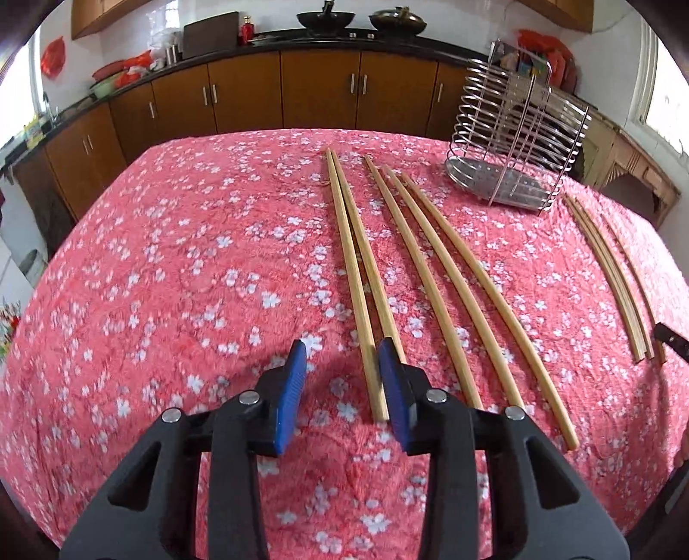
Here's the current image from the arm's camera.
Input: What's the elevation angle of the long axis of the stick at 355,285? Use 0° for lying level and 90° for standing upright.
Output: 0°
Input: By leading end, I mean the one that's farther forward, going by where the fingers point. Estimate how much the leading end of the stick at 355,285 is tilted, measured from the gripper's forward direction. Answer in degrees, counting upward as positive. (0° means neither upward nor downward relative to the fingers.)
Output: 37
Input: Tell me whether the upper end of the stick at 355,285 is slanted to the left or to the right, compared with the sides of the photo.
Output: Left
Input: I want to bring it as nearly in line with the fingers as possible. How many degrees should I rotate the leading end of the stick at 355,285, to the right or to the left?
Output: Turn it right by 9°
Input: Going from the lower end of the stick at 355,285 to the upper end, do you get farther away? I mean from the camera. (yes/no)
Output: Yes
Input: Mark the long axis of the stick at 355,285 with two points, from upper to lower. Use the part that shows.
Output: 328,149 and 381,421
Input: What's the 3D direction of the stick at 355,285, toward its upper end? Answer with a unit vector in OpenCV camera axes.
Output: [-0.13, -0.78, 0.61]
